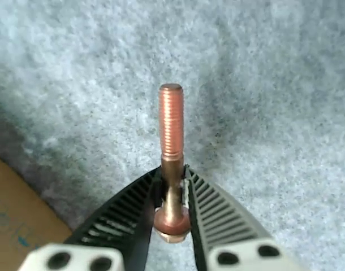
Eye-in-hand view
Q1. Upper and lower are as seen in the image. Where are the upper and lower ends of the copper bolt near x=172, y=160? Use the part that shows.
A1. x=170, y=83 and x=173, y=242

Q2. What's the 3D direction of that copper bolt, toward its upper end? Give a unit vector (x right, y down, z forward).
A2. x=-0.02, y=-0.88, z=-0.47

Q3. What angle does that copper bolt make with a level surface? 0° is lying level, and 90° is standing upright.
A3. 3°

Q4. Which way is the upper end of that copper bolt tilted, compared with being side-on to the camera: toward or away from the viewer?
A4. toward the viewer

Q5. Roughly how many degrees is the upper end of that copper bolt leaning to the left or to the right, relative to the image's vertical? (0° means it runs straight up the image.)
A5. to the left by 1°

